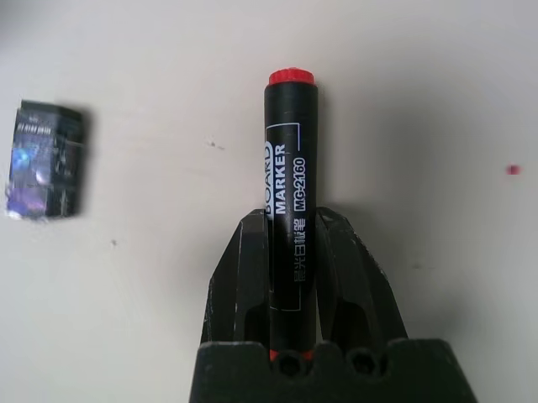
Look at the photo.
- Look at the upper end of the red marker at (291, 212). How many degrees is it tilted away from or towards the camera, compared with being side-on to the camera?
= 6 degrees towards the camera
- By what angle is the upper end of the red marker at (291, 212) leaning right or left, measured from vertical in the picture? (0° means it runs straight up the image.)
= 0 degrees
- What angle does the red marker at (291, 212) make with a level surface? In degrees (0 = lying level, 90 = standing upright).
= 2 degrees
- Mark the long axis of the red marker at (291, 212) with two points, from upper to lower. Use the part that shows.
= (290, 68) and (292, 359)
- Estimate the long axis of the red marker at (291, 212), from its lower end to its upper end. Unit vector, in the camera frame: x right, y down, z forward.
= [-0.01, -1.00, -0.05]
